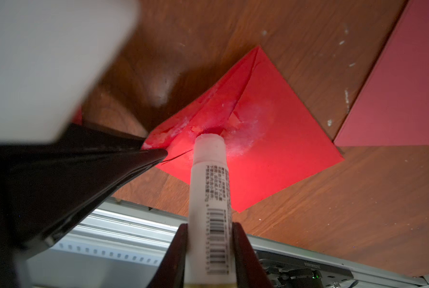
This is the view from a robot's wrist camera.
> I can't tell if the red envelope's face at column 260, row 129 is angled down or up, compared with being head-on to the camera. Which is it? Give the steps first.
Normal (right, down, forward): x=0.02, y=0.63, z=-0.78
Result: Down.
